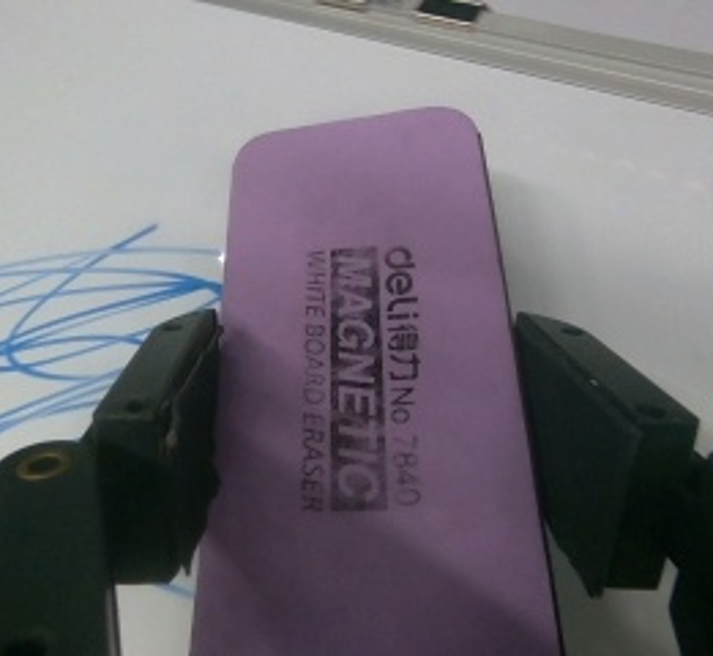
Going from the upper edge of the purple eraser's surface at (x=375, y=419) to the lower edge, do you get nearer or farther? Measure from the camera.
nearer
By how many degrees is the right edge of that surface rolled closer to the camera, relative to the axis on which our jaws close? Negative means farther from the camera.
10
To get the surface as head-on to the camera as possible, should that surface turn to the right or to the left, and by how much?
turn it to the right by 3 degrees
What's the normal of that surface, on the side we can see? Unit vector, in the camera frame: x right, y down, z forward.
(-0.08, -0.37, -0.92)
